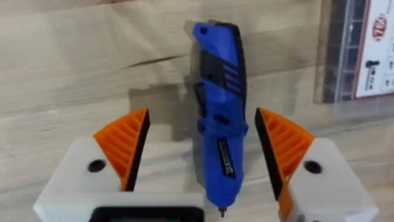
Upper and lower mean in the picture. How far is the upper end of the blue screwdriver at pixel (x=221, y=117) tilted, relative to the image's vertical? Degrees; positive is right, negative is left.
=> 0
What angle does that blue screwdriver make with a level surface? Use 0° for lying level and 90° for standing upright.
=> 3 deg
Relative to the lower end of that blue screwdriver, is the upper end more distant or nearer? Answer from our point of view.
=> nearer
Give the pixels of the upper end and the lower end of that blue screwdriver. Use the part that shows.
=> (x=221, y=21) and (x=222, y=216)
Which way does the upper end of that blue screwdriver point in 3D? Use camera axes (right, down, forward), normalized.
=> (-0.04, -0.96, -0.29)
